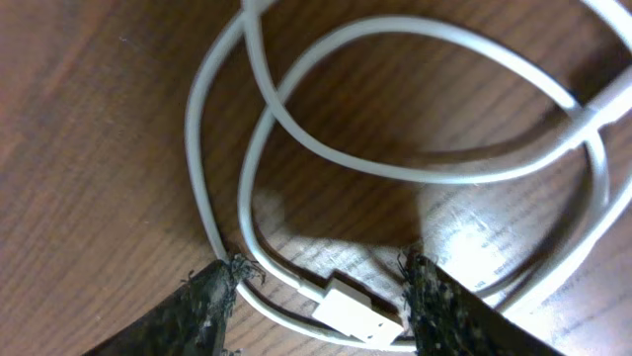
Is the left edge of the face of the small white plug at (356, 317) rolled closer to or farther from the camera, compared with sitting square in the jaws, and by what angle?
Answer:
8° farther
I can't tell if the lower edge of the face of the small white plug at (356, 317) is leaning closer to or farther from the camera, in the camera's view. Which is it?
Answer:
farther
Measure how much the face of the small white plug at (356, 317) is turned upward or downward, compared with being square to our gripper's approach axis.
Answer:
1° up
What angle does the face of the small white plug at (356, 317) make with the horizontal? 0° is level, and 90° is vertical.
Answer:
3°
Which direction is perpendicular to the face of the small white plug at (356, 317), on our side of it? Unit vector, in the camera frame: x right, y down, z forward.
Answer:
(-0.13, 0.40, -0.91)
